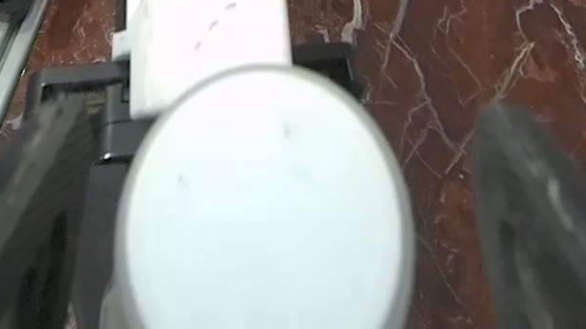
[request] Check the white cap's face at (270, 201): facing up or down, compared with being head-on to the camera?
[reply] Up.
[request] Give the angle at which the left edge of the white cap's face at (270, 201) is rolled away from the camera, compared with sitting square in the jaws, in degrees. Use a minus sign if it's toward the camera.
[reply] -3
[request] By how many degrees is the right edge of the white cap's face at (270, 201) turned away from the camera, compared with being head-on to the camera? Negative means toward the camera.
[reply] 3
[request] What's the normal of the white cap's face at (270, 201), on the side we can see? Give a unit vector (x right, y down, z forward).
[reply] (0.07, -0.33, -0.94)
